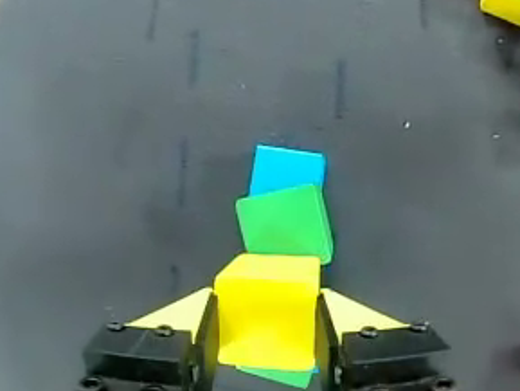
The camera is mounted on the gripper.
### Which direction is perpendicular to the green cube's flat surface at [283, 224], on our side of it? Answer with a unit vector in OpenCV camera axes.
[-0.20, 0.06, -0.98]

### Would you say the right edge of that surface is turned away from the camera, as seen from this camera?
no

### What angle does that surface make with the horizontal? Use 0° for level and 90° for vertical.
3 degrees

